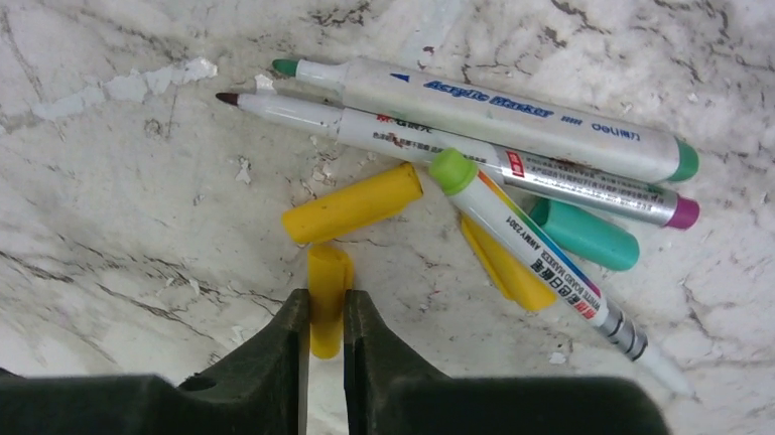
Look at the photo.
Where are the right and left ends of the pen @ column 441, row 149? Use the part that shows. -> column 697, row 216 and column 217, row 92
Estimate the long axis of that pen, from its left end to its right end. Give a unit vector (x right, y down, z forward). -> x=0.97, y=0.25, z=0.05
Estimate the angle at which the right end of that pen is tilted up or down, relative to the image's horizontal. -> down by 15°
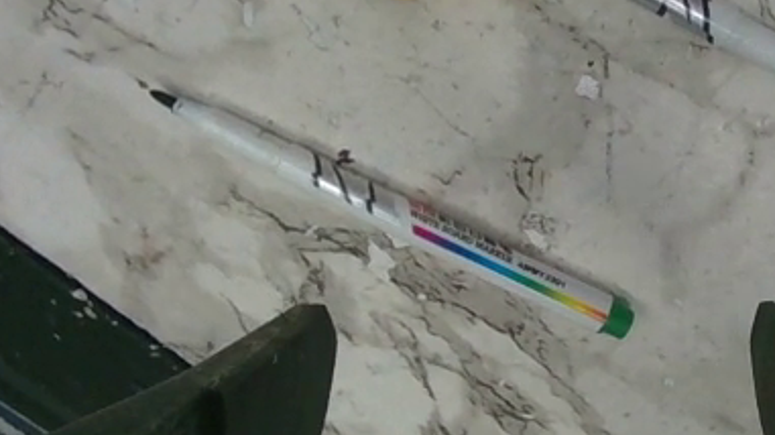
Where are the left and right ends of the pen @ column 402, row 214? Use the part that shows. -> column 151, row 92 and column 630, row 326
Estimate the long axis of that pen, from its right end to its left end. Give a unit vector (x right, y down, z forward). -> x=-0.89, y=-0.45, z=0.03
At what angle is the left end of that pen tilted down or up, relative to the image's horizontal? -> up by 26°
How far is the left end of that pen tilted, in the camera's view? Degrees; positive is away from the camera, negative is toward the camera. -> 1
